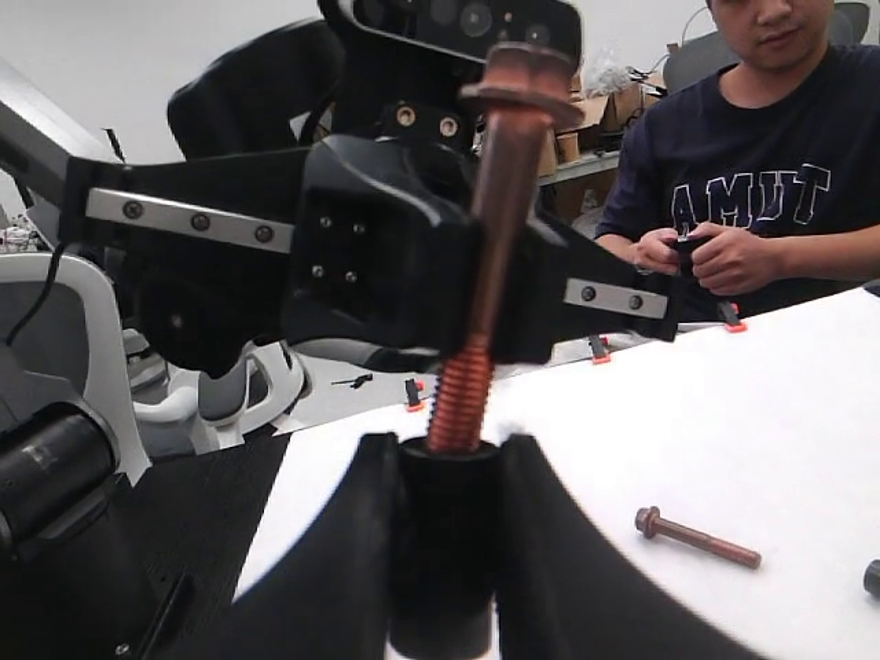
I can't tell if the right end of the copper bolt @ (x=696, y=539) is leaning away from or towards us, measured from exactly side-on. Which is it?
Towards
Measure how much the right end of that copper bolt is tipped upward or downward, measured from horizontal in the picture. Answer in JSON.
{"direction": "down", "degrees": 20}
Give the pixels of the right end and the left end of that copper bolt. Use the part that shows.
(x=760, y=563) and (x=636, y=516)
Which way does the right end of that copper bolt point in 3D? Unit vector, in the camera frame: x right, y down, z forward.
(0.72, 0.15, -0.67)
